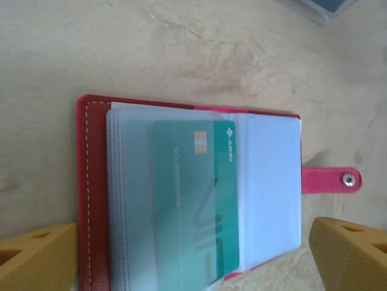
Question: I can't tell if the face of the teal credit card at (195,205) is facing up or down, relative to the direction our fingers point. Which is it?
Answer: up

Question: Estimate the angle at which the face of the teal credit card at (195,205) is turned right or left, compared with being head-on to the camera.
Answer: 40 degrees right

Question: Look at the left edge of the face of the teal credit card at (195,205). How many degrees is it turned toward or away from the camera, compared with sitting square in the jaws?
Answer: 39 degrees toward

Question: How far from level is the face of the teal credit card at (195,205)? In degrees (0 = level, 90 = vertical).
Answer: 3 degrees

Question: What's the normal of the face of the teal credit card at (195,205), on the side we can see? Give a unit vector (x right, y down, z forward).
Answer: [0.63, 0.01, -0.78]

